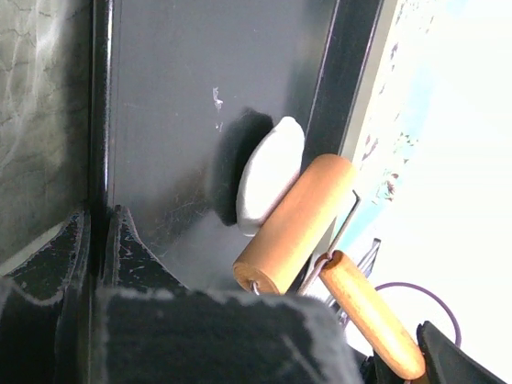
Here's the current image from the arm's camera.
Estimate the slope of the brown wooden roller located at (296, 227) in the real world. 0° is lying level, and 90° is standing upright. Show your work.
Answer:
Ends: lower (249, 292); upper (344, 158)
Axis, upper to lower (right, down, forward): x=-0.52, y=0.68, z=-0.53
Up: x=0.85, y=0.35, z=-0.39
Result: 0°
